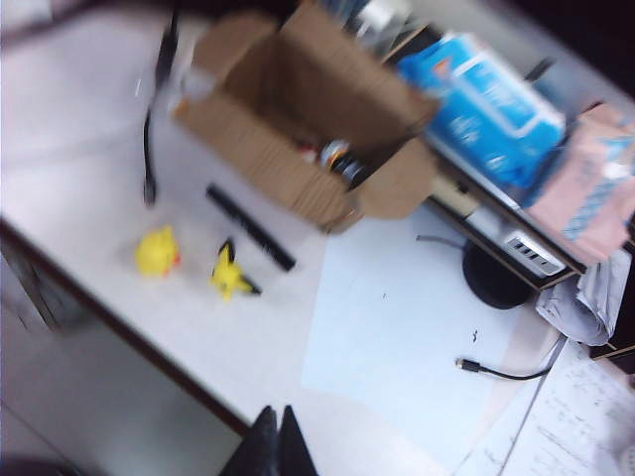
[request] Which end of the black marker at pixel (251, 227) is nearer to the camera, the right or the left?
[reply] The right end
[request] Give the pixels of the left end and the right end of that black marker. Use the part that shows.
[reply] (208, 186) and (292, 267)
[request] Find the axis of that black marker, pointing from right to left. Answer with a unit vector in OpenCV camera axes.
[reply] (-0.72, -0.68, 0.14)
